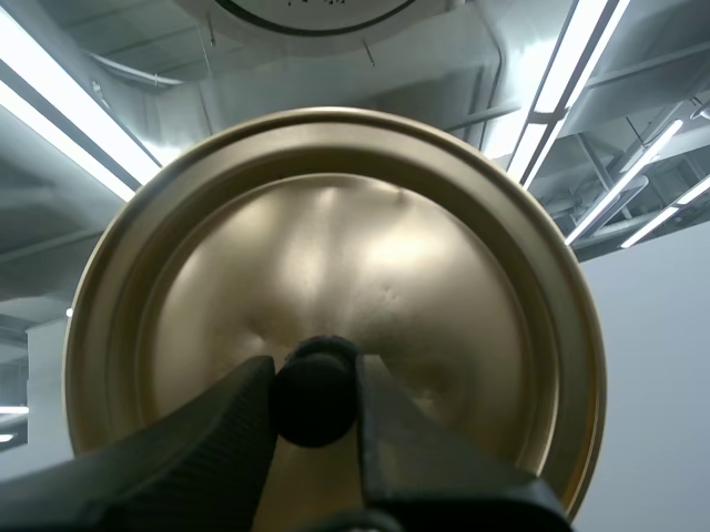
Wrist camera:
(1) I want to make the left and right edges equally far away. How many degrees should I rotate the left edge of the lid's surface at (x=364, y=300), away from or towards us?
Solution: Turn it 1° towards us.
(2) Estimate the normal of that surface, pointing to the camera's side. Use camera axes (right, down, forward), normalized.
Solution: (-0.05, -0.09, -0.99)
